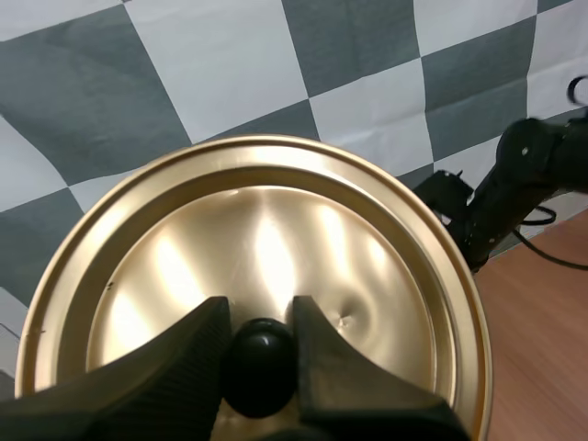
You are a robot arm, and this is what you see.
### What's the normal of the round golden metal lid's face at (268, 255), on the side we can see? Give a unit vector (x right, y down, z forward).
(0.01, -0.13, -0.99)

